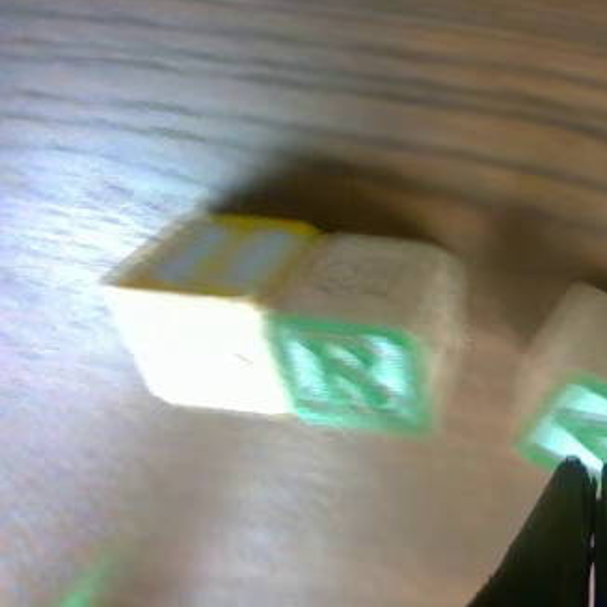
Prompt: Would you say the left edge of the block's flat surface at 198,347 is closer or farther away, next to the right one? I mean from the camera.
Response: farther away

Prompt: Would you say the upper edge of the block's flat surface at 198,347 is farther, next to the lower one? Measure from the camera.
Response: nope

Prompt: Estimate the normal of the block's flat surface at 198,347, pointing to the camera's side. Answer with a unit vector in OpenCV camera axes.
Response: [-0.41, 0.57, -0.71]

